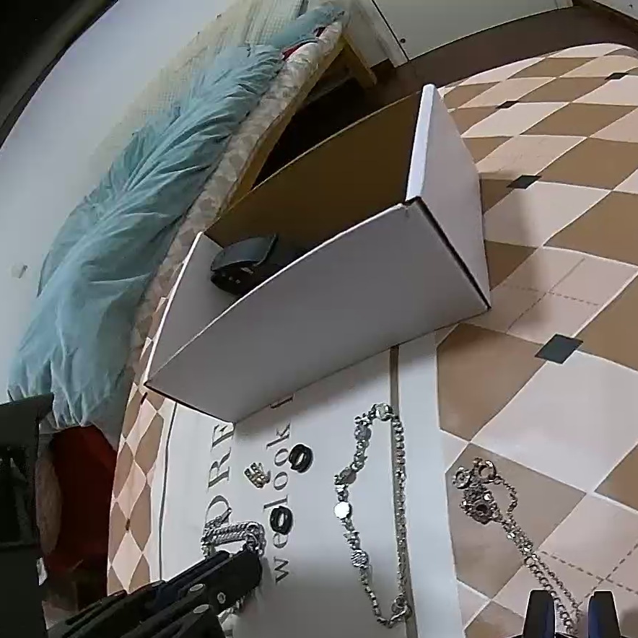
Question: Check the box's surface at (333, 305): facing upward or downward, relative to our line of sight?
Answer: down

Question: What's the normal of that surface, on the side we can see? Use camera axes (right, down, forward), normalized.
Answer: (-0.07, 0.78, -0.62)

